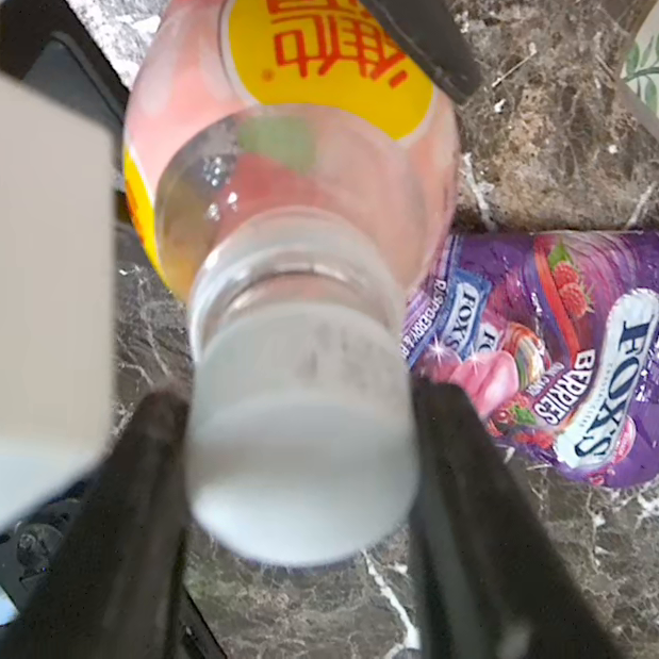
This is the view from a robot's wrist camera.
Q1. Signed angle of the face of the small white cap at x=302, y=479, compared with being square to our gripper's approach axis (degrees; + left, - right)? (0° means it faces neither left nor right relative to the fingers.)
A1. -4

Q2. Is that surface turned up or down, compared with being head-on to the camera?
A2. down

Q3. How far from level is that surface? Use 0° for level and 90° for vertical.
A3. 2°

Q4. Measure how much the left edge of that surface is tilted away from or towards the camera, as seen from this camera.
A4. 5° towards the camera

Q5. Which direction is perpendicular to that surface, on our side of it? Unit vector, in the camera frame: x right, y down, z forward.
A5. [0.09, 0.68, -0.73]

